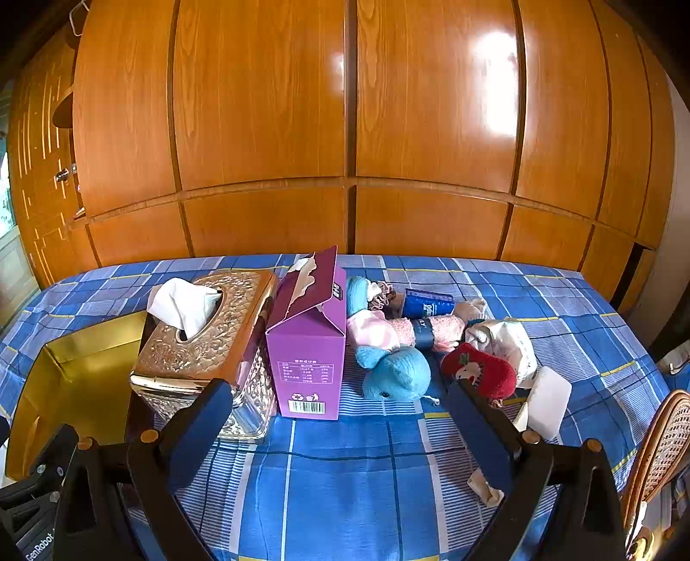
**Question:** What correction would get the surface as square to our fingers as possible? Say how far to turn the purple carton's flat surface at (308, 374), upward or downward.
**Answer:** turn it up by 18°

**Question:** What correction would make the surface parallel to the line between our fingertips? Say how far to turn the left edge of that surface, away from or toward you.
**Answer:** turn it away from me by 1°

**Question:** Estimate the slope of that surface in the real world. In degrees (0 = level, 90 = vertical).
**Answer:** 87°

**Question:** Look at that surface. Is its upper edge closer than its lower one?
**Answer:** yes

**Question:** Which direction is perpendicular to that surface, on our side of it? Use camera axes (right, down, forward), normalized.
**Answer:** [0.03, 0.47, -0.88]

